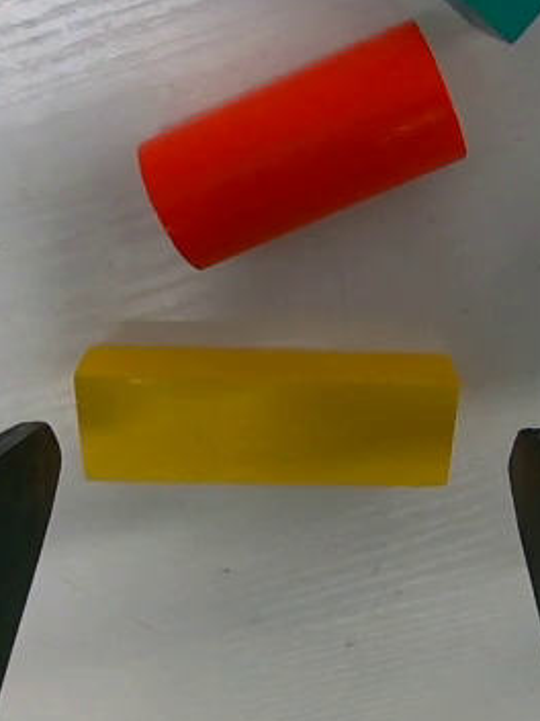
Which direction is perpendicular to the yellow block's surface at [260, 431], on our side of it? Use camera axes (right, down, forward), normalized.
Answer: (0.00, 0.43, -0.90)
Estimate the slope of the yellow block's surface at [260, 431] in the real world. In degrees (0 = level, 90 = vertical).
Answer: 2°.
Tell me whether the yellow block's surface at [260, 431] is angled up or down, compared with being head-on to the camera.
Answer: Down.
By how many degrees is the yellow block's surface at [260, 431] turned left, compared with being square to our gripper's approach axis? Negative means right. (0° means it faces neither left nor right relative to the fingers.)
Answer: -4
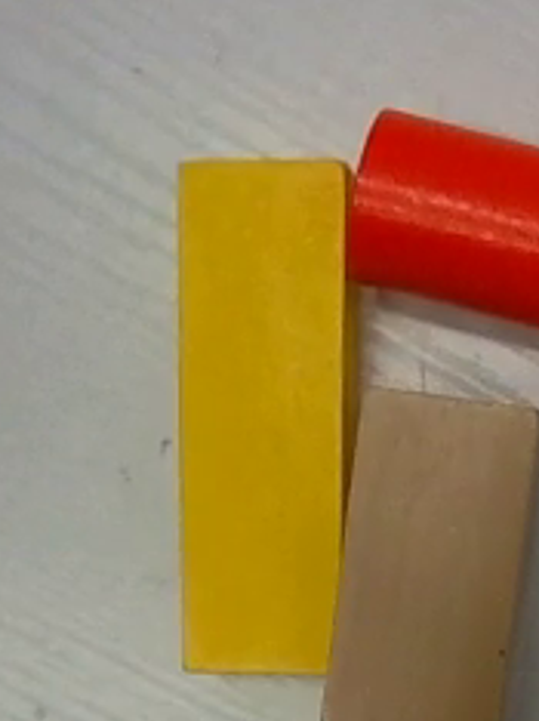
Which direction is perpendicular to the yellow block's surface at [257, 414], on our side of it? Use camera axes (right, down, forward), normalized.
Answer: (-0.26, -0.13, -0.96)
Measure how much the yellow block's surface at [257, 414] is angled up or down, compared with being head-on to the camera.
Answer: Up by 5°.
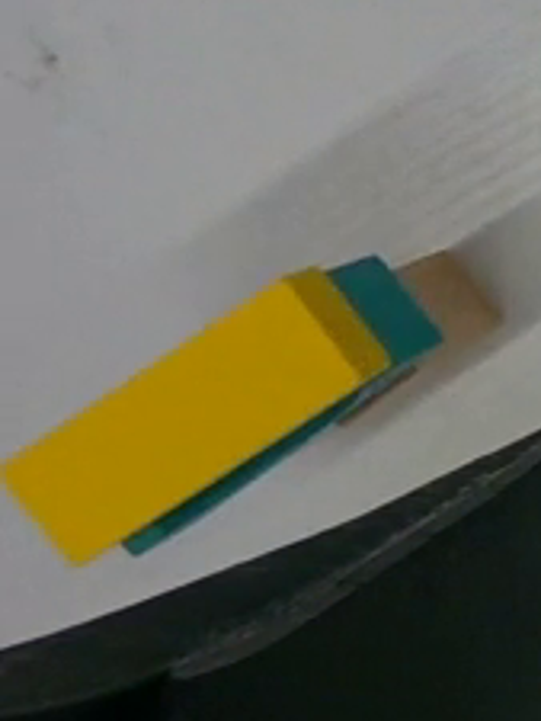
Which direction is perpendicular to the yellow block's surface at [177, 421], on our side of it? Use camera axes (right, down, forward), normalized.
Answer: (-0.50, 0.18, -0.85)
